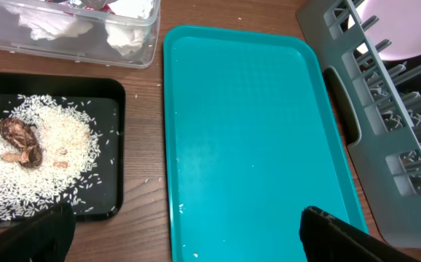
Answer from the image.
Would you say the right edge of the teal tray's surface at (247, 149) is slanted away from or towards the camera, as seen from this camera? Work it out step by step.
Normal (right, down, forward): x=0.30, y=-0.34, z=-0.89
Result: Away from the camera.
